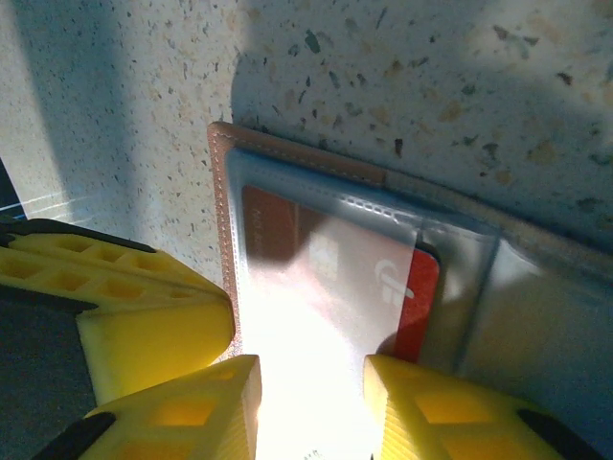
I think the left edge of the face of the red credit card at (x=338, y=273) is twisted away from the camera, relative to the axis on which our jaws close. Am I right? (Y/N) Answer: Y
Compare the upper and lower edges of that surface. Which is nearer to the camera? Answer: Upper.
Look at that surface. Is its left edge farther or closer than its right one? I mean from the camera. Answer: Farther.
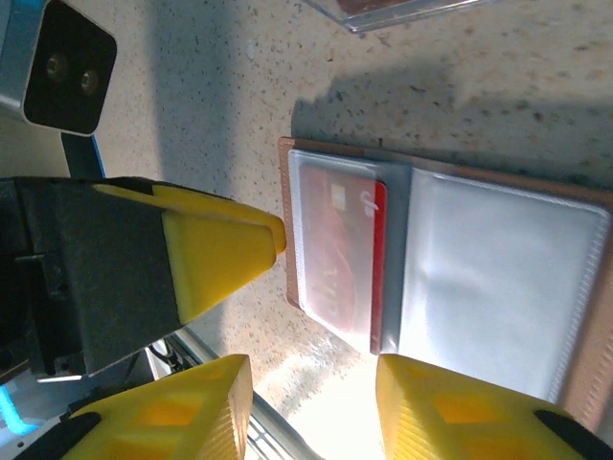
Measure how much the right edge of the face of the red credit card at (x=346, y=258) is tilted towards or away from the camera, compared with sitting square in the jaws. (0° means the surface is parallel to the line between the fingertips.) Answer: 50 degrees towards.
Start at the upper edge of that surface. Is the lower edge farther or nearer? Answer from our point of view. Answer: Farther.
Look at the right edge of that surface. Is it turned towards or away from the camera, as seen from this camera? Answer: Towards.
